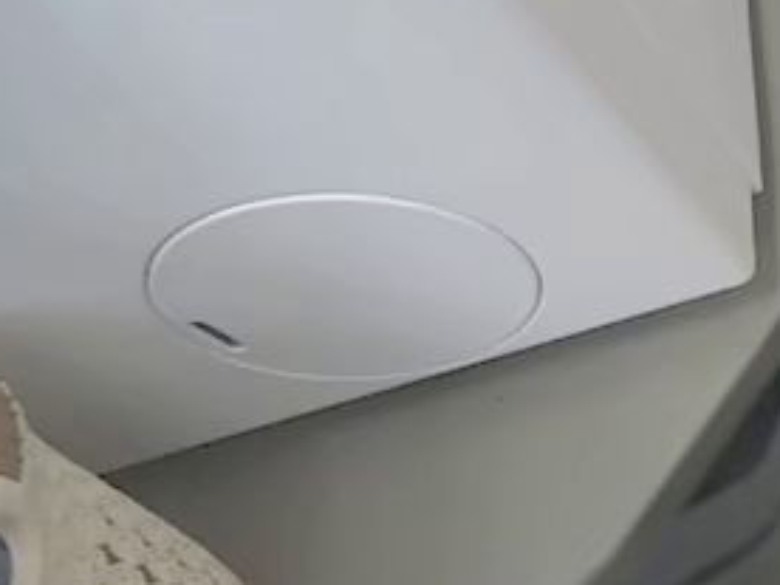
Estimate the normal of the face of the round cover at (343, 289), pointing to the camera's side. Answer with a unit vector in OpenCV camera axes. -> x=-0.07, y=0.86, z=-0.51
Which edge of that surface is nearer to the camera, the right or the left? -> right
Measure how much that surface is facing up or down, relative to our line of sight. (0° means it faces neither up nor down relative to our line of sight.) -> 59° down
